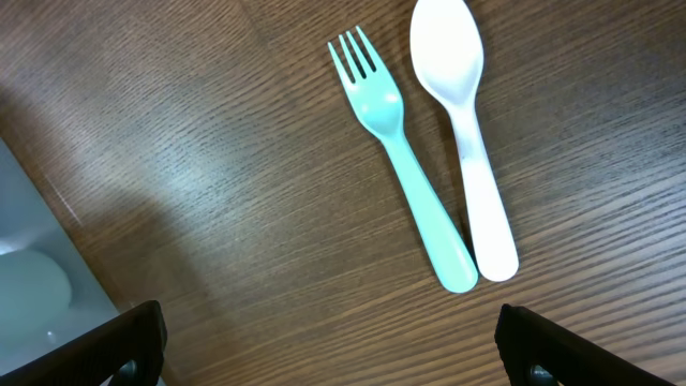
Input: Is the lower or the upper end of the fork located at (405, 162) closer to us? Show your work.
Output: Ends: upper (345, 32); lower (464, 292)
Axis, lower to upper (right, down, forward): (-0.44, -0.87, -0.20)
Result: upper
